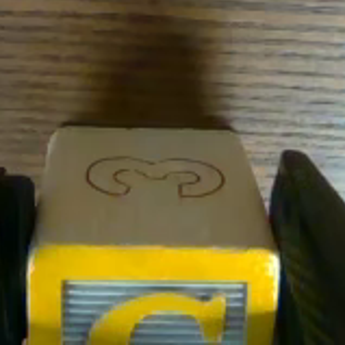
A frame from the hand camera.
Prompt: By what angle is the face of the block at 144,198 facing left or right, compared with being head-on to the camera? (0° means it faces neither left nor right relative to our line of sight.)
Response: 3° right

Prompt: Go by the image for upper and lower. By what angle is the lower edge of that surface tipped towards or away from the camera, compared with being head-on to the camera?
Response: 56° towards the camera

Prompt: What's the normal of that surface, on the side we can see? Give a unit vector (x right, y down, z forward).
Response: x=0.05, y=-0.84, z=-0.53

